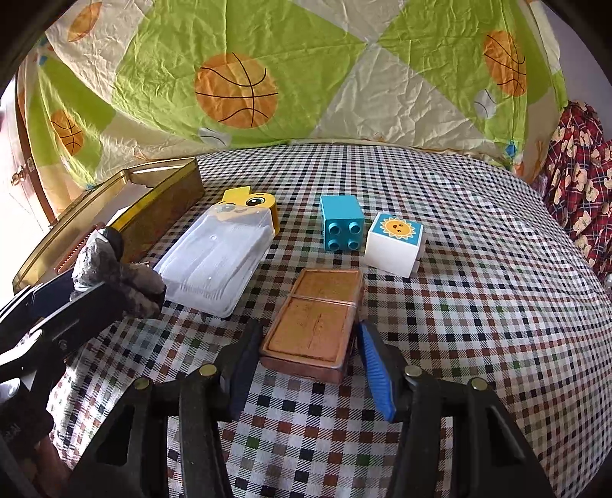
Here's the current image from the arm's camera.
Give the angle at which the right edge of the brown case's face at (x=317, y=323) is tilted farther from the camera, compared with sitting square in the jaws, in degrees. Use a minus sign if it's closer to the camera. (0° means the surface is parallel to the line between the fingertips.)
-5

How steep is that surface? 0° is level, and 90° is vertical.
9°

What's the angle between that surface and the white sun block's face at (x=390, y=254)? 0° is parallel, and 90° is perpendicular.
86°

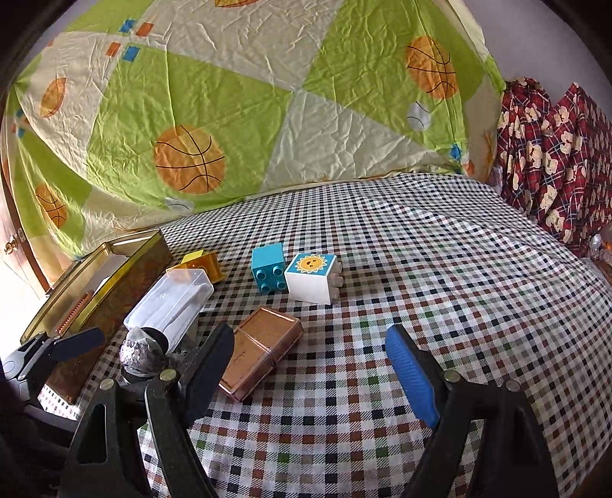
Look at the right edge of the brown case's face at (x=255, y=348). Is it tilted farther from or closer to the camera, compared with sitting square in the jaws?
closer

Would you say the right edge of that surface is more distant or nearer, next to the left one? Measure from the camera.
nearer

